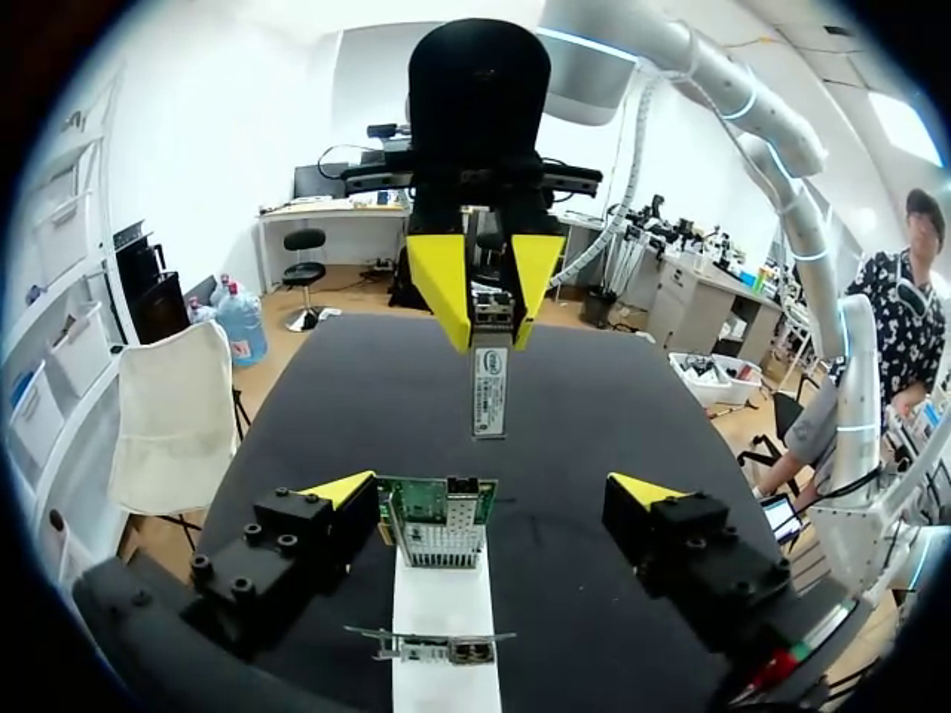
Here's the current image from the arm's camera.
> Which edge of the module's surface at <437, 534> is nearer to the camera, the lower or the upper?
upper
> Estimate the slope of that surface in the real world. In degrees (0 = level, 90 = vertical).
87 deg
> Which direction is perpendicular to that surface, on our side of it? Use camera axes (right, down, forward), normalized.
[0.02, 0.52, -0.85]
